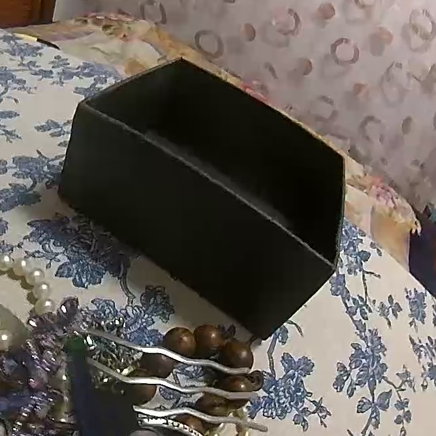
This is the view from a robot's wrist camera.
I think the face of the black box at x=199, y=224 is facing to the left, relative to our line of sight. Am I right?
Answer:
Yes.
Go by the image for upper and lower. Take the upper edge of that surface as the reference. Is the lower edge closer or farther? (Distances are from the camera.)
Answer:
Farther.
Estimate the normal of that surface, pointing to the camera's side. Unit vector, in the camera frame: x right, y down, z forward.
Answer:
x=-0.32, y=0.48, z=-0.82
